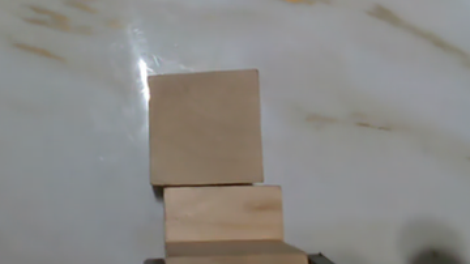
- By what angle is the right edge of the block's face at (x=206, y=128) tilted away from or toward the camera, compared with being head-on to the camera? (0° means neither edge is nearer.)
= 4° away.
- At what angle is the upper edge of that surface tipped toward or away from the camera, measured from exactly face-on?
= 6° away.
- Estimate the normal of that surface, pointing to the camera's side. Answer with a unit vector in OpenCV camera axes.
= x=0.11, y=-0.10, z=-0.99
